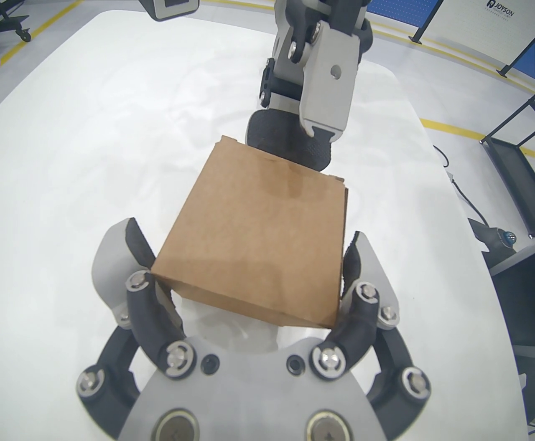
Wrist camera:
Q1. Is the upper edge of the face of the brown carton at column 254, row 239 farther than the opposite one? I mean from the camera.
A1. Yep.

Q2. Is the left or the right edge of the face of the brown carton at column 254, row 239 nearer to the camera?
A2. The left edge.

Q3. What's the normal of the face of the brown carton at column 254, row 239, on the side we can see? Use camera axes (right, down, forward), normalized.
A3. x=0.22, y=-0.46, z=-0.86

